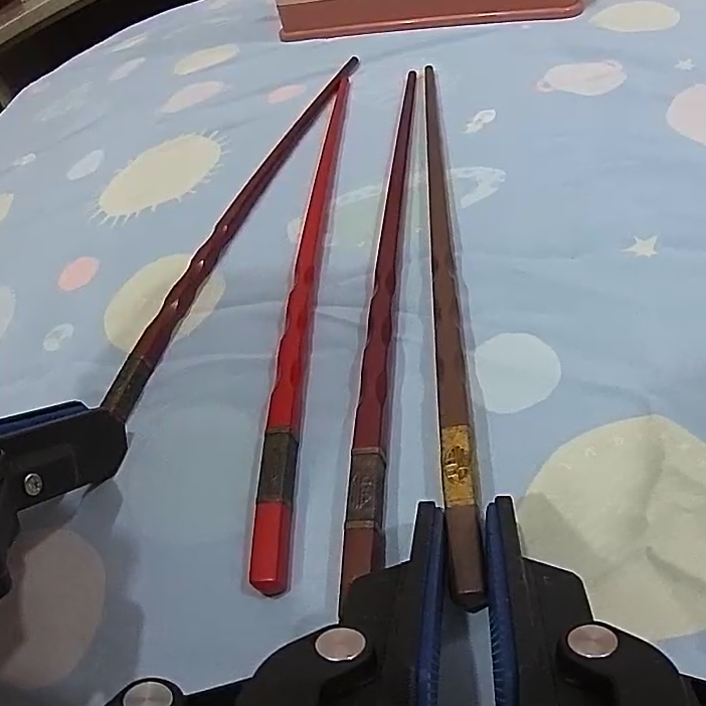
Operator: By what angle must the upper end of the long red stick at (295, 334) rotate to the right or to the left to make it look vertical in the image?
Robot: Turn it 9° left.
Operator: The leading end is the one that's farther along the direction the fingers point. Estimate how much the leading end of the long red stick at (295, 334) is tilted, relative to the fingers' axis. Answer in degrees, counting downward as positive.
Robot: -36
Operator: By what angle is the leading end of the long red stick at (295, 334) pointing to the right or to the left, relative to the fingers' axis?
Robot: 5° left.
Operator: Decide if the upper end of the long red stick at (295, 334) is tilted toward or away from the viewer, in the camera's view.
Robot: Away.
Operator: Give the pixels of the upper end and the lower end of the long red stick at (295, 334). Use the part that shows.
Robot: (346, 77) and (266, 594)
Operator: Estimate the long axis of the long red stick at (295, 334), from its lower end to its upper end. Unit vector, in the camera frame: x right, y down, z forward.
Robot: x=0.05, y=-0.75, z=0.66
